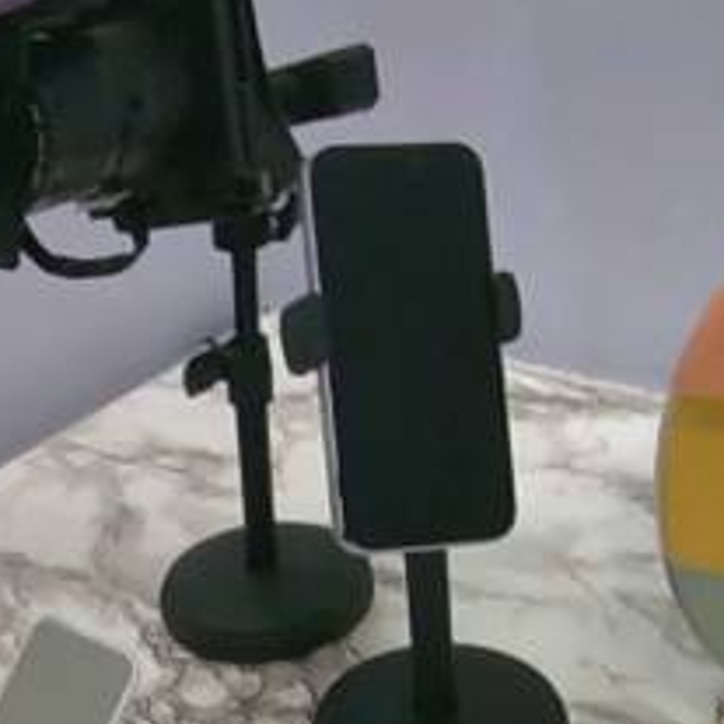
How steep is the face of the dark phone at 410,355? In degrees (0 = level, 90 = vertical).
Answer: 58°
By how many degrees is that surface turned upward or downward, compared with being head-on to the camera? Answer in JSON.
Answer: {"direction": "up", "degrees": 14}
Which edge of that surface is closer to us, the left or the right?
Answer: The left edge
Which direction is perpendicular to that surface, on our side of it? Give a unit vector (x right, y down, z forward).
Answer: x=0.44, y=-0.21, z=-0.87
